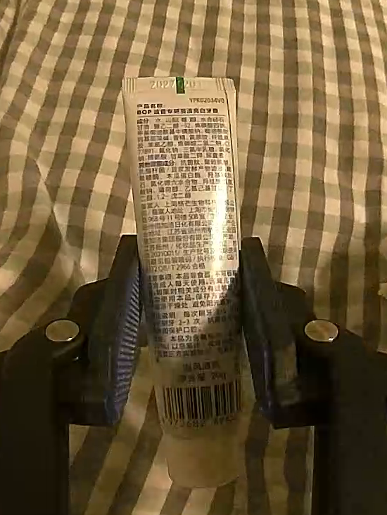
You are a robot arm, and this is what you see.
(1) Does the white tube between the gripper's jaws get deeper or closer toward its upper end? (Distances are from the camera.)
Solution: Closer.
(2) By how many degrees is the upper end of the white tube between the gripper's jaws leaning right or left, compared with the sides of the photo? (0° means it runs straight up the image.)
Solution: Left by 4 degrees.
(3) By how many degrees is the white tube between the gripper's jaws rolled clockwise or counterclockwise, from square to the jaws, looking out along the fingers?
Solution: Counterclockwise by 5 degrees.
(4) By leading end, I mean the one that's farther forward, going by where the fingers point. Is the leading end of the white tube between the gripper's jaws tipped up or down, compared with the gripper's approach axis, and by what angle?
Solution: Up by 64 degrees.
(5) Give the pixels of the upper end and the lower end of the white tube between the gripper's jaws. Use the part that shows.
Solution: (176, 75) and (206, 487)
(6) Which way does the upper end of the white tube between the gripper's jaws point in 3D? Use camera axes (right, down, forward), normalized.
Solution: [-0.07, -0.99, -0.09]
